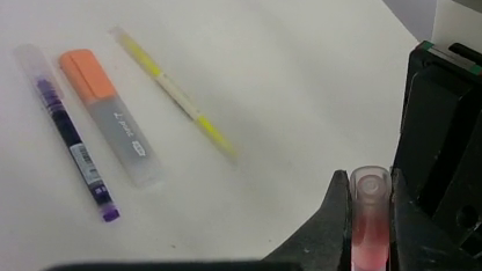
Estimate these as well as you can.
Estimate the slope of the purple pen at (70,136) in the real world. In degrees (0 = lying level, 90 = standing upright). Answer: 2°
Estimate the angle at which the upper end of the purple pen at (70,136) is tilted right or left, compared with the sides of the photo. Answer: left by 27°
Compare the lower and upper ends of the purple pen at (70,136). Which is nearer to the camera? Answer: the lower end
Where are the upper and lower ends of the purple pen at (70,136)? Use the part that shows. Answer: (23,45) and (113,220)
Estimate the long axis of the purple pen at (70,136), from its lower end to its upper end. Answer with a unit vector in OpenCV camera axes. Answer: x=-0.47, y=-0.84, z=0.27
